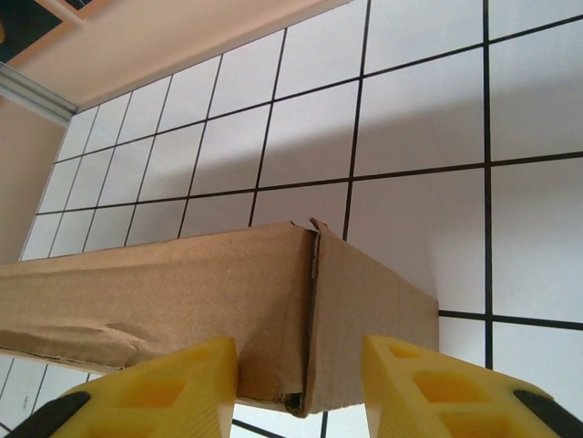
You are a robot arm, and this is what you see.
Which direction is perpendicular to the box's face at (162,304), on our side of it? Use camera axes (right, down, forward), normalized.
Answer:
(-0.58, -0.28, -0.76)
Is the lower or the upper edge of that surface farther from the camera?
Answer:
upper
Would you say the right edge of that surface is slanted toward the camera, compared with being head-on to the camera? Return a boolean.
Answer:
true
